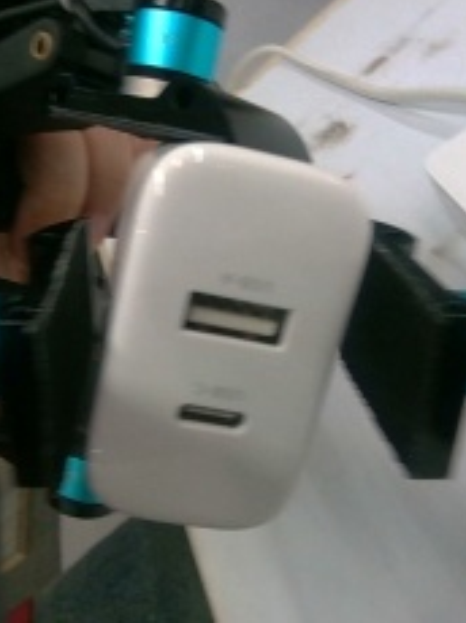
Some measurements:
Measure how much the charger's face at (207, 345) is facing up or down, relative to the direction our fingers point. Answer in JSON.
{"direction": "up", "degrees": 8}
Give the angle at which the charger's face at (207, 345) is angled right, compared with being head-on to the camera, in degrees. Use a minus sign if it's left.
6
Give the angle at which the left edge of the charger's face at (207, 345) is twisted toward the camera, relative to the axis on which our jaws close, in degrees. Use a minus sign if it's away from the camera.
1
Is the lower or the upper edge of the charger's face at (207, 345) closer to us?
The upper edge.
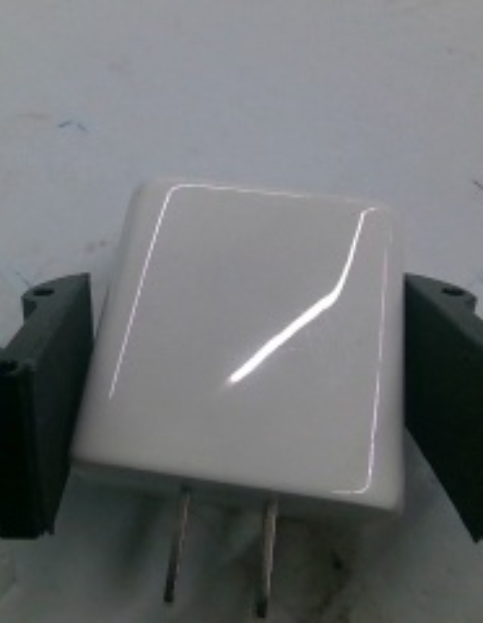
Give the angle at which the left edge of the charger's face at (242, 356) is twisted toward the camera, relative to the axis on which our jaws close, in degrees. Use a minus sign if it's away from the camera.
-3
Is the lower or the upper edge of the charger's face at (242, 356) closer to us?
The lower edge.
